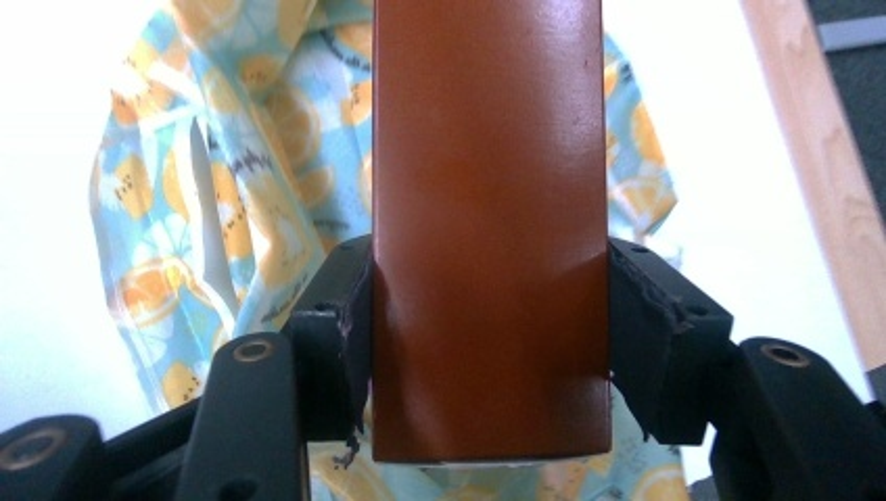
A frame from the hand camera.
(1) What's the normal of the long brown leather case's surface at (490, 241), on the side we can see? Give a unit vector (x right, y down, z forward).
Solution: x=0.02, y=-0.08, z=-1.00
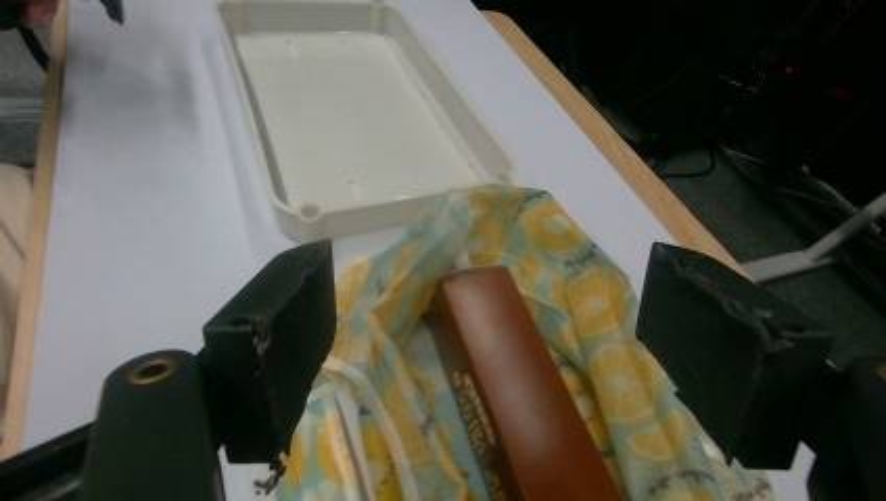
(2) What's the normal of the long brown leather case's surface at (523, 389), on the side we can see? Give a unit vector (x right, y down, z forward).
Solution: x=0.19, y=-0.60, z=-0.78
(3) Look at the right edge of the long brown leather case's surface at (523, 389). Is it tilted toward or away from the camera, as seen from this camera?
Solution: Away from the camera.
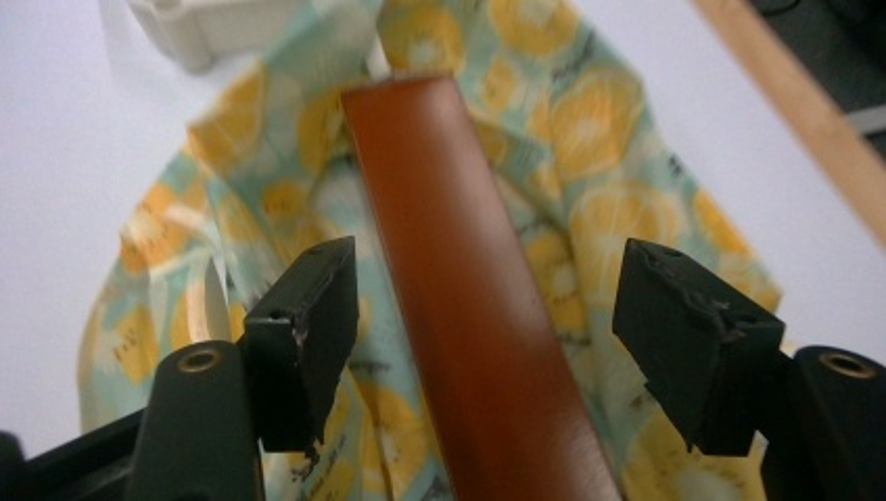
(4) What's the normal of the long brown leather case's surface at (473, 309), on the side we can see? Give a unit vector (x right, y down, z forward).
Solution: x=0.11, y=-0.38, z=-0.92
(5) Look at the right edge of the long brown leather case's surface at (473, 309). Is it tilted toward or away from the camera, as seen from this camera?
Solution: Away from the camera.
